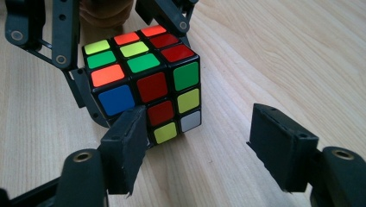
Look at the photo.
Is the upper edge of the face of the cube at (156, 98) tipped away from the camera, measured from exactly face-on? no
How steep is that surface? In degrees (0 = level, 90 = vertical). 67°
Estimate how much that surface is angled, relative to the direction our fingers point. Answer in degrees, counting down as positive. 17
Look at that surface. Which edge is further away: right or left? the right edge
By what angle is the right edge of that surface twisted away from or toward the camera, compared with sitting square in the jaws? 24° away from the camera
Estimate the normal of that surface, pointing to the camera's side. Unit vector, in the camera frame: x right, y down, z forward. [0.42, 0.53, -0.74]
